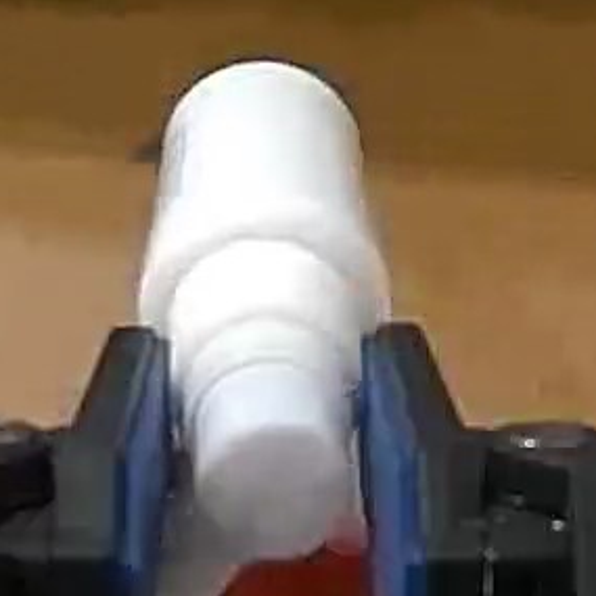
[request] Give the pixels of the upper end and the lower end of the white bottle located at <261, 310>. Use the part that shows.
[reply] <247, 61> and <276, 557>
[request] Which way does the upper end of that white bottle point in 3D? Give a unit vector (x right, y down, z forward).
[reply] (-0.06, -0.64, 0.77)
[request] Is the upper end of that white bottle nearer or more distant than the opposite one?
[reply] More distant.
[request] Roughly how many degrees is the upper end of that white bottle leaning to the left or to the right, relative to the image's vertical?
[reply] Left by 3 deg.
